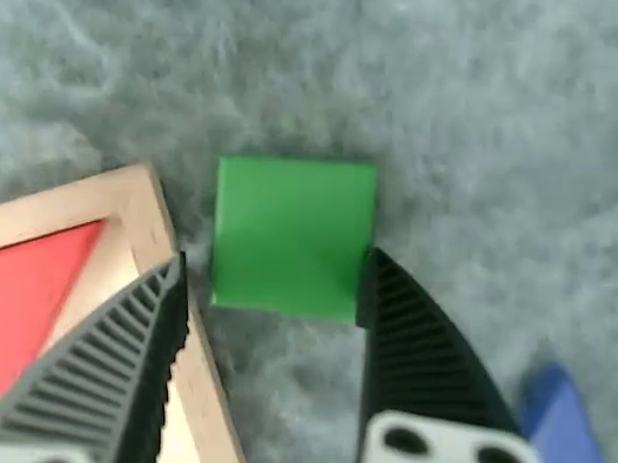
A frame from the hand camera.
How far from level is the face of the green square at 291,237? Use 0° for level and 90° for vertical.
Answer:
5 deg.
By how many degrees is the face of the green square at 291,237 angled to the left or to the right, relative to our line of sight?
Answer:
To the right by 3 deg.
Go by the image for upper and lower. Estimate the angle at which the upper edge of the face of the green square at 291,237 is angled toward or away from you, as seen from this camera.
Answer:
Toward me by 6 deg.
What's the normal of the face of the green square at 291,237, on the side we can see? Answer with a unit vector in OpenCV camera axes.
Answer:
(0.09, 0.09, -0.99)
